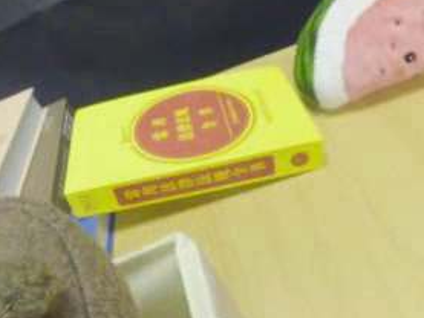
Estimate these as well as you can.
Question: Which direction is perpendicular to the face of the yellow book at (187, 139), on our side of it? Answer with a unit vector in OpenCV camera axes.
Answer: [-0.15, -0.72, -0.68]

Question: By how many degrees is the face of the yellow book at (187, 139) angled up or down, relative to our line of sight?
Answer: 50° up.

